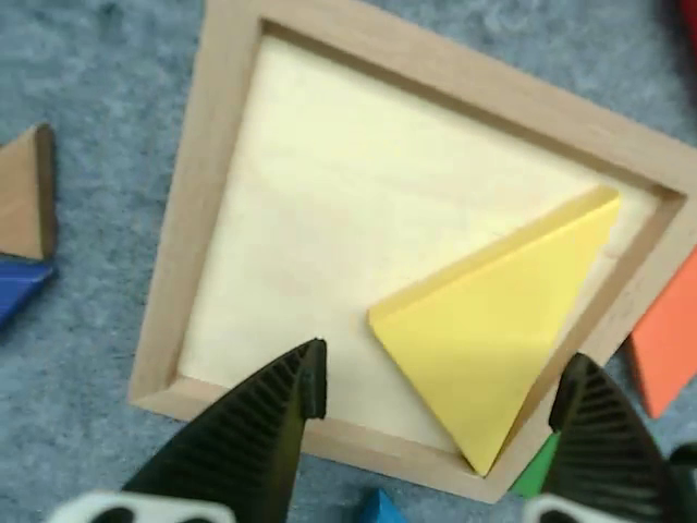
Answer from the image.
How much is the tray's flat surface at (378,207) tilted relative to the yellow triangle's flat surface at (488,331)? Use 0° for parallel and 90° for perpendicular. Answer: 2°.
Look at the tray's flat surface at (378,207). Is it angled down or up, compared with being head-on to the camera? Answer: Down.
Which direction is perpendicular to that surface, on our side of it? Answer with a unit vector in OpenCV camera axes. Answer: (-0.03, 0.45, -0.89)
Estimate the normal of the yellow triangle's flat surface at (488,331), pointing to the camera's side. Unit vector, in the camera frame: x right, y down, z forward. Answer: (0.01, 0.46, -0.89)
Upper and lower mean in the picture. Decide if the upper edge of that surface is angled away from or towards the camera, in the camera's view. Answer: Towards the camera.
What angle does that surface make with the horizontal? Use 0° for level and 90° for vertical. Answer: 4°.
